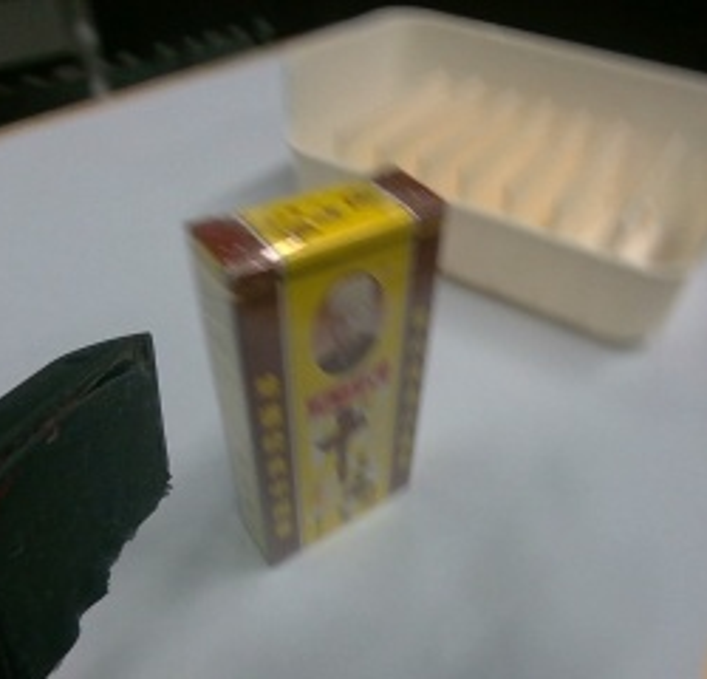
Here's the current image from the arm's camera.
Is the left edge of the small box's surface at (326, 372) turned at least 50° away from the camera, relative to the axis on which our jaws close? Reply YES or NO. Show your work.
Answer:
Normal (right, down, forward): [0.53, 0.58, -0.62]
Line between the fingertips: [1.00, 0.01, -0.08]
Result: NO
